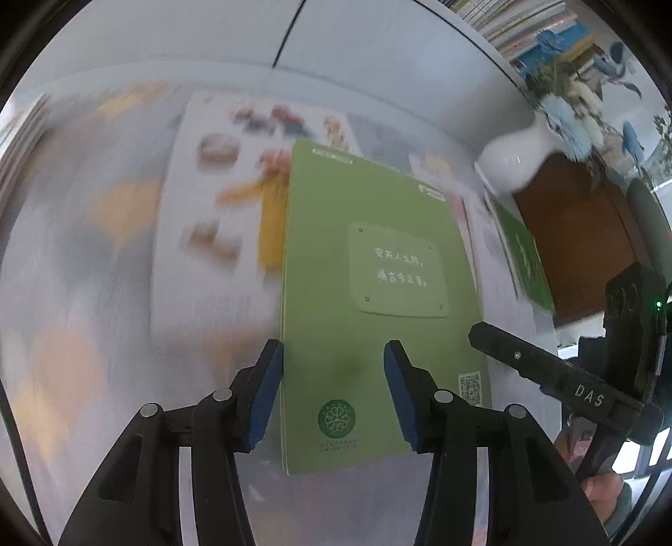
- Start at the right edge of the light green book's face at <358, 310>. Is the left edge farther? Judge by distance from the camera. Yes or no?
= no
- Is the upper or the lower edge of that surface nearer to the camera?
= the lower edge
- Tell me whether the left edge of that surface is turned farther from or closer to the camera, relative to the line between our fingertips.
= closer to the camera
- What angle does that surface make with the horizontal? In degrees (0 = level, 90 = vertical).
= 2 degrees
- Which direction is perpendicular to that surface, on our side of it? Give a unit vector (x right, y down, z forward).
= (0.41, -0.37, -0.83)
